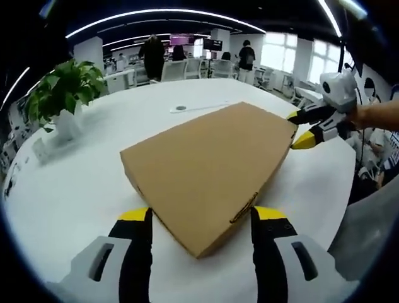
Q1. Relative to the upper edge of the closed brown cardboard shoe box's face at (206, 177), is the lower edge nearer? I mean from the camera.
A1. Yes

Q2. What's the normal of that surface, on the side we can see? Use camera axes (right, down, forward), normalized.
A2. [0.02, -0.75, -0.66]

